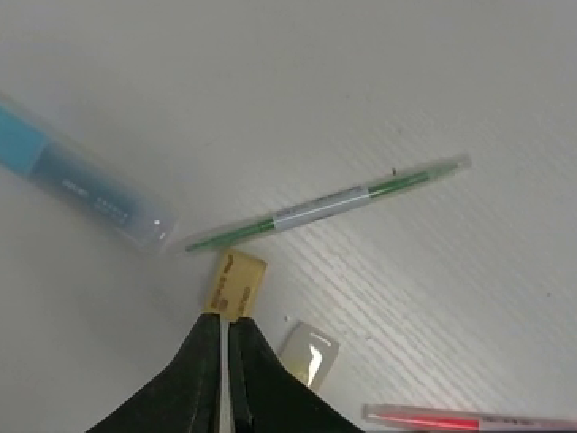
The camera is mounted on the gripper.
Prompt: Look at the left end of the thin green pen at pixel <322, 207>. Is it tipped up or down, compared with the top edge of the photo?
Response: Down

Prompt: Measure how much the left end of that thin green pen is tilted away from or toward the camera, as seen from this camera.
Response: Toward the camera by 7°

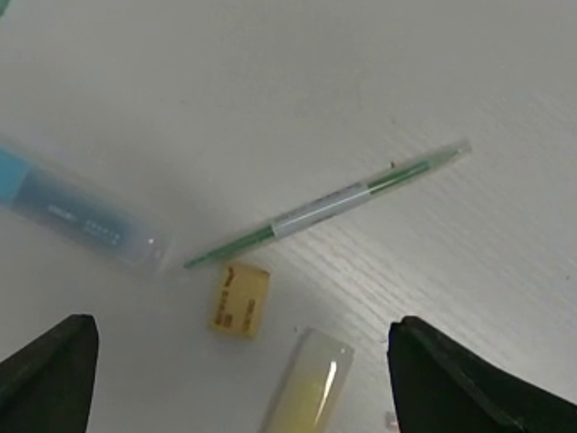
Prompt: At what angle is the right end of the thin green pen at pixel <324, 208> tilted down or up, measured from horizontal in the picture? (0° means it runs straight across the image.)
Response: Up by 24°

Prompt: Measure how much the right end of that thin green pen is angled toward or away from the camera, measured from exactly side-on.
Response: Away from the camera by 6°

